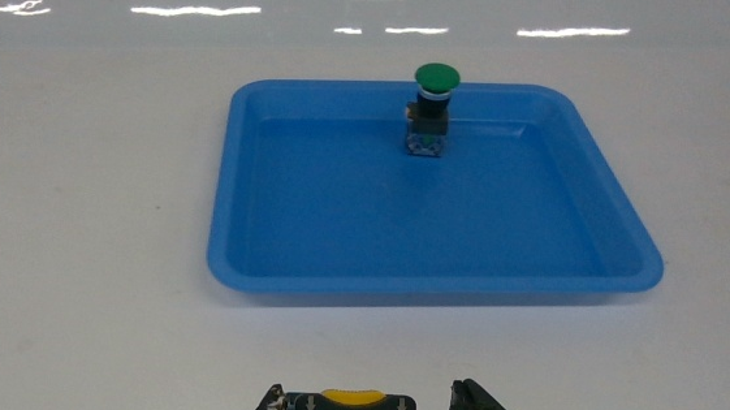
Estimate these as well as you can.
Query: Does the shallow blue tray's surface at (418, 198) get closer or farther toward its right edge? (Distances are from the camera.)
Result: farther
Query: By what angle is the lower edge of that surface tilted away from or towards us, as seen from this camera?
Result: 48° towards
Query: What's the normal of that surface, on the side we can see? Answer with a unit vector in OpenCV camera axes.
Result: [0.08, -0.73, -0.68]
